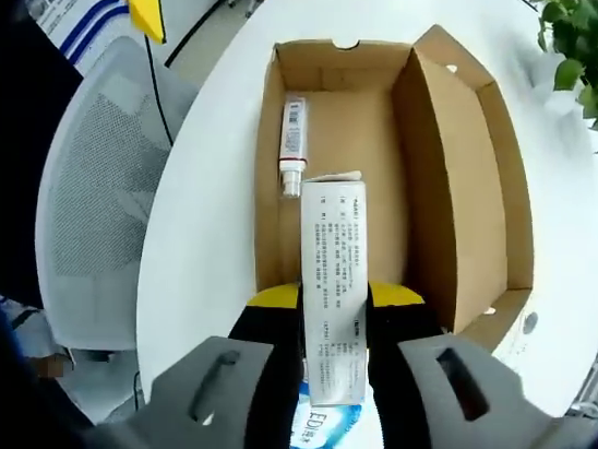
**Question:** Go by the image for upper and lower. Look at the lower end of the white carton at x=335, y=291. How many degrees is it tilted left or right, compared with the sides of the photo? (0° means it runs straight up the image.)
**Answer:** Right by 1 degree.

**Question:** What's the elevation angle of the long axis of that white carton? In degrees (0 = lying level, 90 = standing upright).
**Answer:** 3 degrees.

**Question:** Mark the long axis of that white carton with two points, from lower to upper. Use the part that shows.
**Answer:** x=337, y=407 and x=333, y=172

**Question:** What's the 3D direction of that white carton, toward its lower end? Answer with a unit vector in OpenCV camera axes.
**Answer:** x=0.00, y=1.00, z=-0.02

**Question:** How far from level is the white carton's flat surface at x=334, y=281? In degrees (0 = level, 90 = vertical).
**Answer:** 4 degrees.

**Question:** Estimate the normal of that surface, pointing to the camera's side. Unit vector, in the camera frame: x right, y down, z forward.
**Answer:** x=-0.09, y=-0.02, z=-1.00

